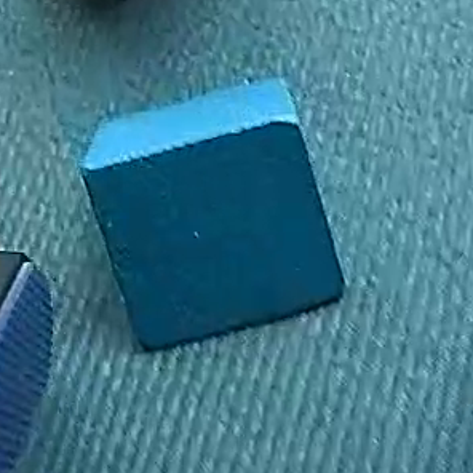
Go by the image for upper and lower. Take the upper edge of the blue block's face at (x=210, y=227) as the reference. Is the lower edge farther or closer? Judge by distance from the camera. farther
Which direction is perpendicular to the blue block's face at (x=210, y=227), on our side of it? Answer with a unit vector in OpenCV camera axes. (0.02, 0.35, -0.94)
